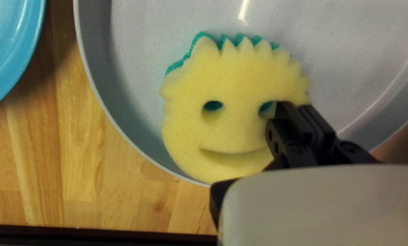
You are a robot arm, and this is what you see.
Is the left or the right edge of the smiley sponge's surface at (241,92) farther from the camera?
The right edge.
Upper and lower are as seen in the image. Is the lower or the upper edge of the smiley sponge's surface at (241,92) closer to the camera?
The upper edge.
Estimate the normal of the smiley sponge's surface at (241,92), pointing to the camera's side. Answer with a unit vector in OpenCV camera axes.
x=0.12, y=0.44, z=-0.89
